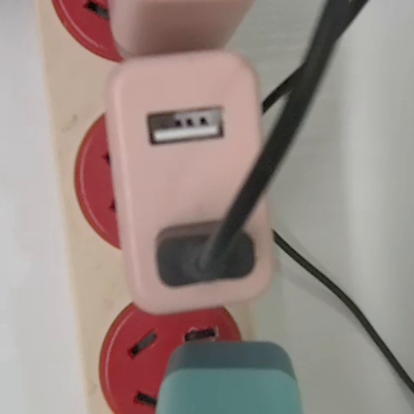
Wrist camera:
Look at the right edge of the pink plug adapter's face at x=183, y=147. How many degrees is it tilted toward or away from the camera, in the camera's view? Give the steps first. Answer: Normal (right, down, forward): x=0.11, y=0.01, z=-0.99
Result: Away by 4°.
